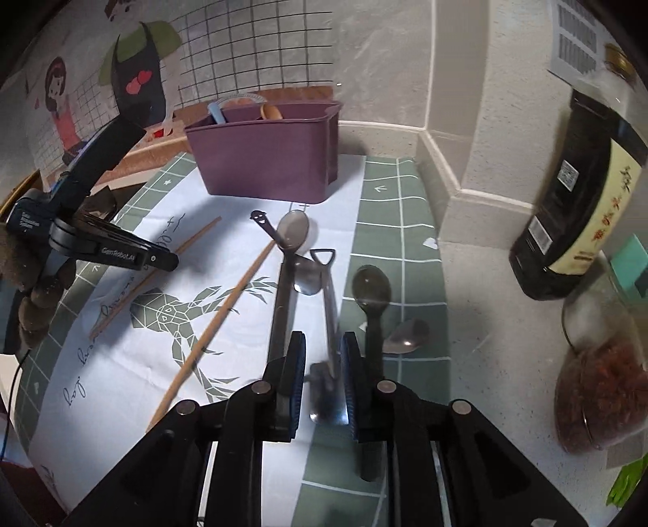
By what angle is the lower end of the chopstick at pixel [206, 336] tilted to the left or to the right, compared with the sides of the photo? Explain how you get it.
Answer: Ends: lower [149, 433]; upper [274, 242]
Result: left by 33 degrees
